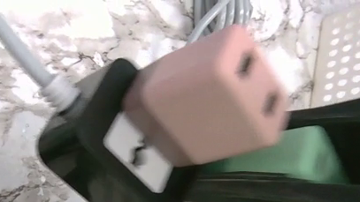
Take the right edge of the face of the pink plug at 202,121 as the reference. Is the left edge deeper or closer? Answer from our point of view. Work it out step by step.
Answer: Normal (right, down, forward): x=-0.30, y=0.64, z=-0.71
Result: Deeper
